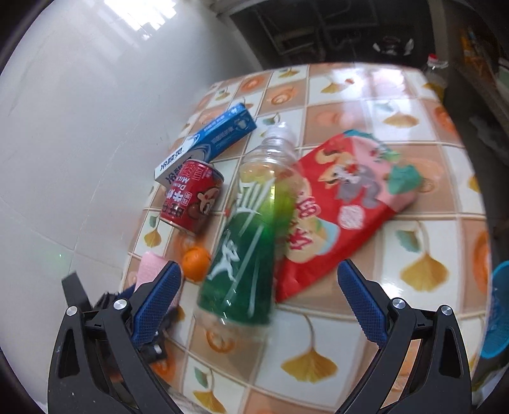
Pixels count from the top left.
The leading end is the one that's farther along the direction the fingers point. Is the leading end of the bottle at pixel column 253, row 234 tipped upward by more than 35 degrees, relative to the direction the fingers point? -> Yes.
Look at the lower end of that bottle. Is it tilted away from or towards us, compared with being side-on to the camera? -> Towards.
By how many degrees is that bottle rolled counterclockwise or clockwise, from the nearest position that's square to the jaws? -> 16 degrees CW.
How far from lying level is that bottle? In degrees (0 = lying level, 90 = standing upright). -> 4 degrees.
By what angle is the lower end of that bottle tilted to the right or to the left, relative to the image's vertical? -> 14 degrees left.
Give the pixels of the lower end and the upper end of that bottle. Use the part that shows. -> column 225, row 345 and column 281, row 122
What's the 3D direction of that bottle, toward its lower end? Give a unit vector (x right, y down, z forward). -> x=-0.23, y=0.87, z=-0.43
